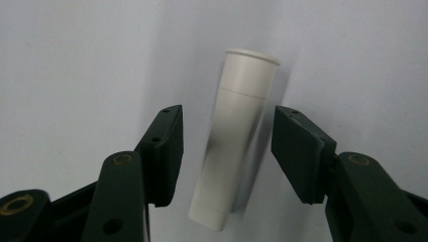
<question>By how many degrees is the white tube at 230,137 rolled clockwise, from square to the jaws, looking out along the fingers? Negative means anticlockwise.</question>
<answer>13</answer>
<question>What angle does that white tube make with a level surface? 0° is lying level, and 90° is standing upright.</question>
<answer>1 degree</answer>
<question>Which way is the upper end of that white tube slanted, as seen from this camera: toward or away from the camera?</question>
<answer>Toward</answer>
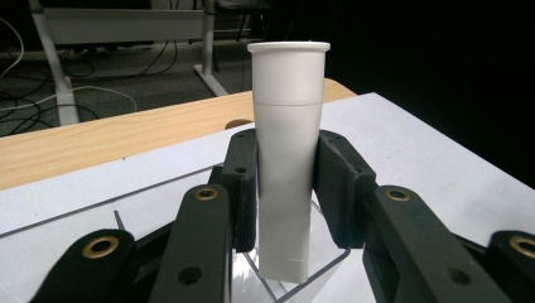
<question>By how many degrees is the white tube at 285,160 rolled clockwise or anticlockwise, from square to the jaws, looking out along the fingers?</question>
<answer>0 degrees</answer>
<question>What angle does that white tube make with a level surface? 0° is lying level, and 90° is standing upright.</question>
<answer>64 degrees</answer>
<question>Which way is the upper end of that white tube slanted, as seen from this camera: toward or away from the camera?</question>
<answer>Toward</answer>
